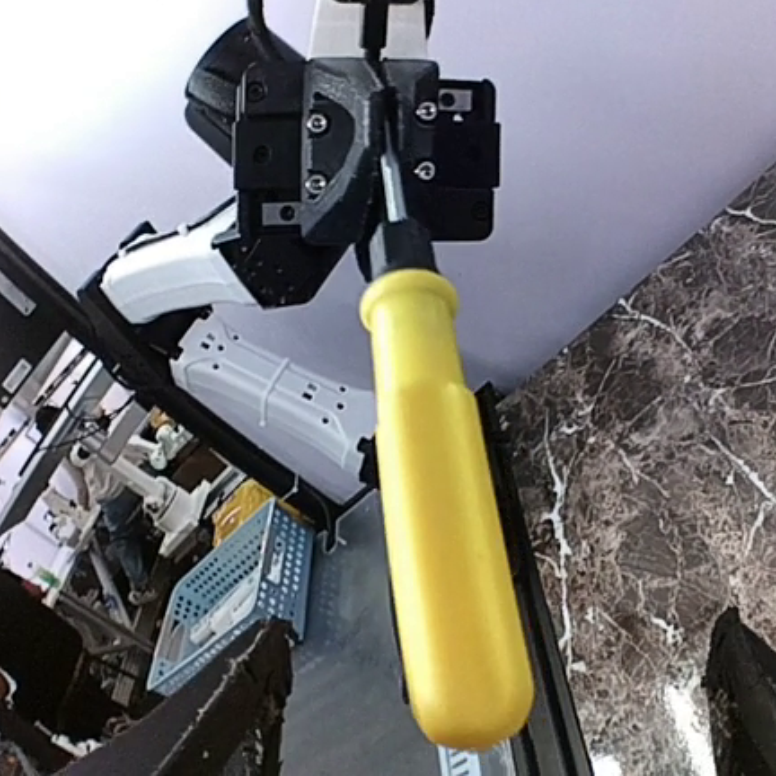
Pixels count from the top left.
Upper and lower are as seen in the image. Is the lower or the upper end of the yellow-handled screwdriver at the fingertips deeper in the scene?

upper

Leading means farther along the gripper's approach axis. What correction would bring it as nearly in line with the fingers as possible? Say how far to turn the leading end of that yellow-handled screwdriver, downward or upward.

turn it 27° down

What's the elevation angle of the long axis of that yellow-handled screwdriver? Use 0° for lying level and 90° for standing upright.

20°

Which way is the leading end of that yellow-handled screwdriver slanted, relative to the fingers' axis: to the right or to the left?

left

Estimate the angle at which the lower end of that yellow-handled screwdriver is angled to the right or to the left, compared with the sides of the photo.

8° right

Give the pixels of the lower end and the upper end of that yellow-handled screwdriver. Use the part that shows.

[479, 749] and [389, 130]

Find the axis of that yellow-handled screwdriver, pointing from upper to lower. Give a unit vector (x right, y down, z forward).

(0.08, 0.81, -0.57)

